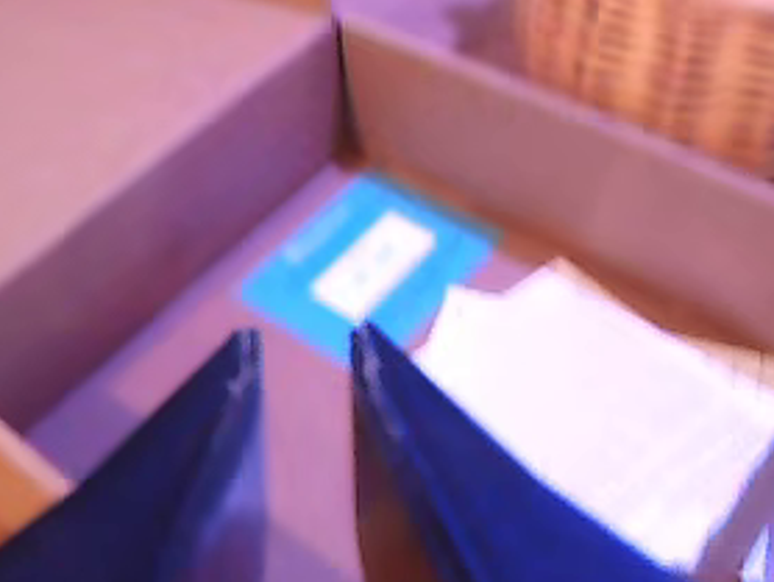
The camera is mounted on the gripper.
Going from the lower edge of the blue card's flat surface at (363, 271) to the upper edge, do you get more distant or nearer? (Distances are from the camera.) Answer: More distant
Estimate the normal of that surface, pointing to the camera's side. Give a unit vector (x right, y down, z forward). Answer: [-0.03, -0.66, -0.75]
